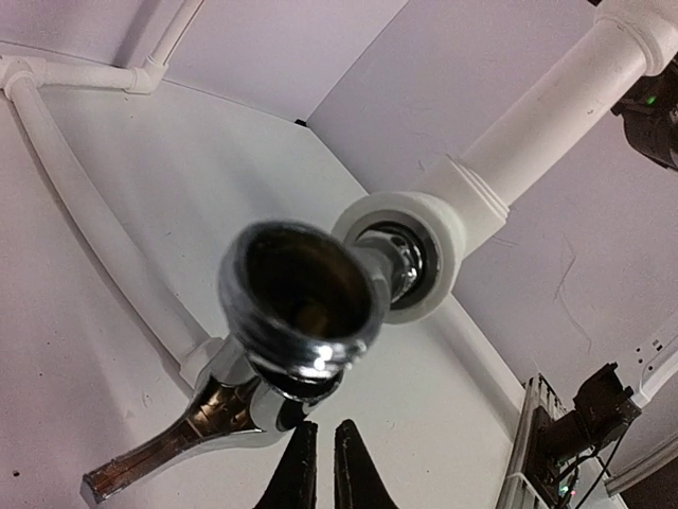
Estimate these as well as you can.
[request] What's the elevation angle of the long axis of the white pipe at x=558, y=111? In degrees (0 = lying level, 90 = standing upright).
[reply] 85 degrees
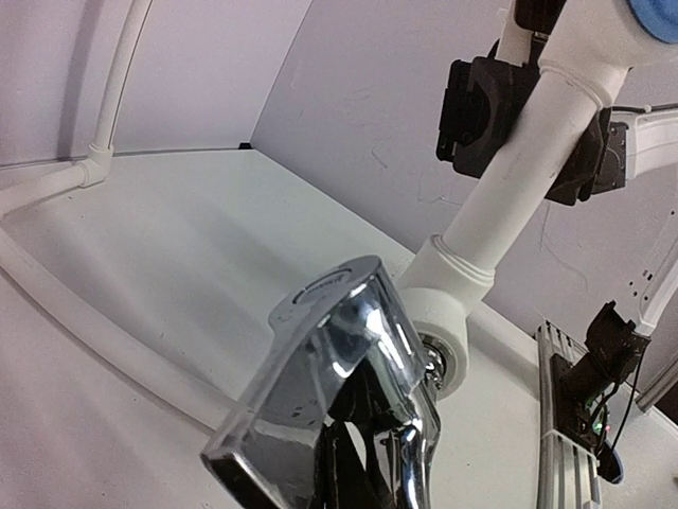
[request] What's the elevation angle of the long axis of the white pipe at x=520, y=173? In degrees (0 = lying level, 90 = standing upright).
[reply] 88 degrees
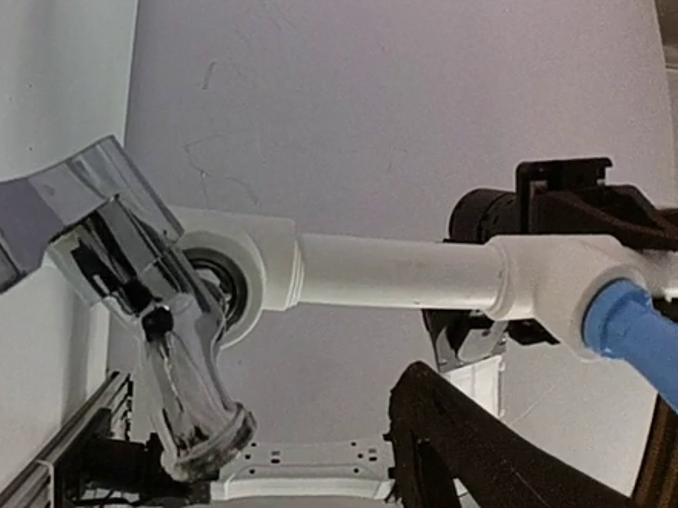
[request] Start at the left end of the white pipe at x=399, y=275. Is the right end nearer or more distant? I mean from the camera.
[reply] more distant
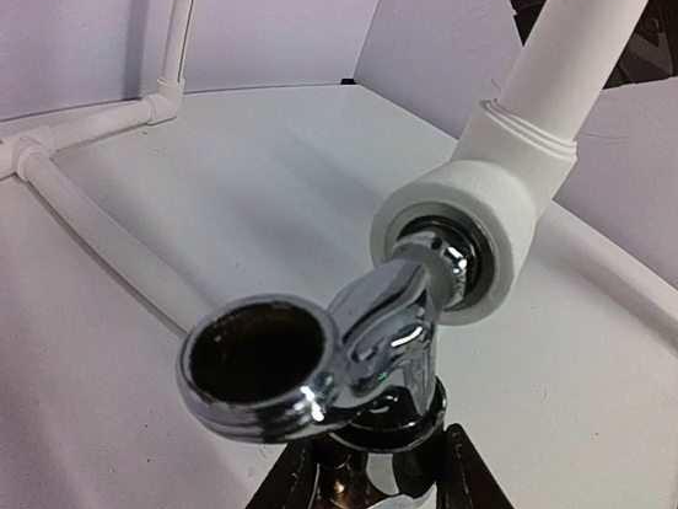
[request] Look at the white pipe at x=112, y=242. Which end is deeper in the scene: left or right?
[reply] left
